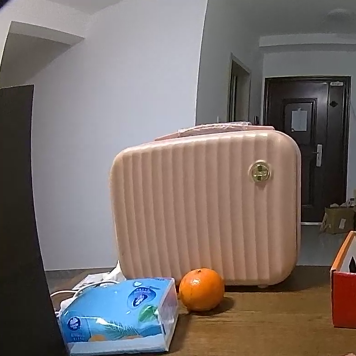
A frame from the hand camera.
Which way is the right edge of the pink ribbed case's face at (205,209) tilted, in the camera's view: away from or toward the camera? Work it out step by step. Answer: Normal (right, down, forward): (-0.41, 0.06, -0.91)
Result: toward the camera
